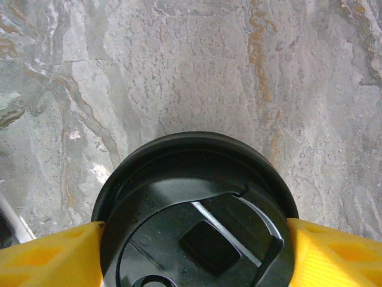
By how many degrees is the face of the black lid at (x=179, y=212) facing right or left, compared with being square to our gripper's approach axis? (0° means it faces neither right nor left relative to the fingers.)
2° left
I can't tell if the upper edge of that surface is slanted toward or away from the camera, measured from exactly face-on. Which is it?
toward
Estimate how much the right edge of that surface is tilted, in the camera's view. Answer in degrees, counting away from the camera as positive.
-6
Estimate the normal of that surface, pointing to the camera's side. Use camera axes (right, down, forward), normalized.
(-0.04, 0.16, -0.99)
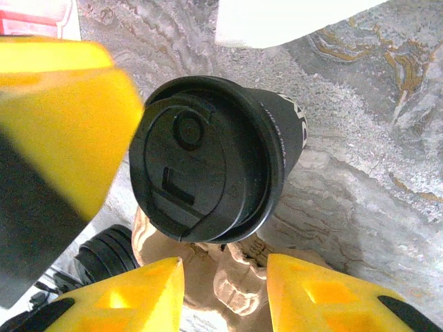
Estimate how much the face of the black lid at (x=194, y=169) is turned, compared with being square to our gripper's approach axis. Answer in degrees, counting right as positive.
-31
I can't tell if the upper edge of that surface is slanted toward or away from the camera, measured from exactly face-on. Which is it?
toward
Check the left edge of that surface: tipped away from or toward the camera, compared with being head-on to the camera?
away
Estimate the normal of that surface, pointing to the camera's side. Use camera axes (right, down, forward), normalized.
(-0.52, 0.25, -0.82)
